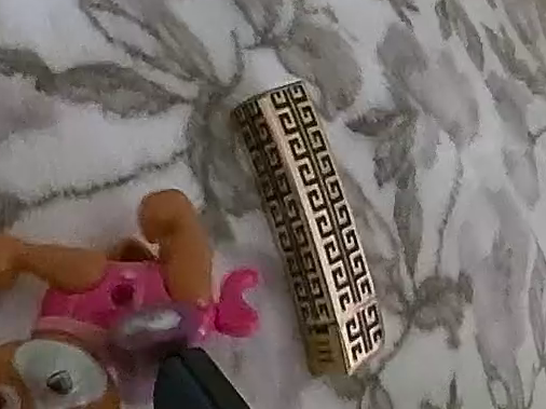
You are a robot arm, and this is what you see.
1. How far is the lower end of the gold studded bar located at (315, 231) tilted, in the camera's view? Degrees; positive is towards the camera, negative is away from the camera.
-5
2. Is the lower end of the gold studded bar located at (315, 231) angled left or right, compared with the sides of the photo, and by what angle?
right by 17 deg
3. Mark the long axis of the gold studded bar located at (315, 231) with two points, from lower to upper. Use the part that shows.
(352, 373) and (266, 91)
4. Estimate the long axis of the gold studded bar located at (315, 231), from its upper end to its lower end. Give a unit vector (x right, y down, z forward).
[0.34, 0.94, 0.03]
